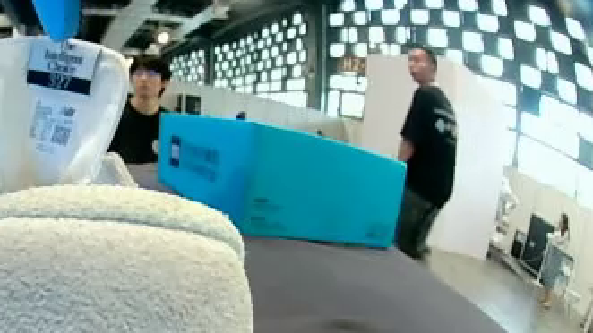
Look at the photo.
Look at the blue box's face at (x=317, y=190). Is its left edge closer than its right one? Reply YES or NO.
YES
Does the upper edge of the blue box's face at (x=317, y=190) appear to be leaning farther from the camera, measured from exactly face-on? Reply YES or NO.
NO
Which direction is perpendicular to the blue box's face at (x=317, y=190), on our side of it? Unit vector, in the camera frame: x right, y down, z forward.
x=0.58, y=0.17, z=-0.80
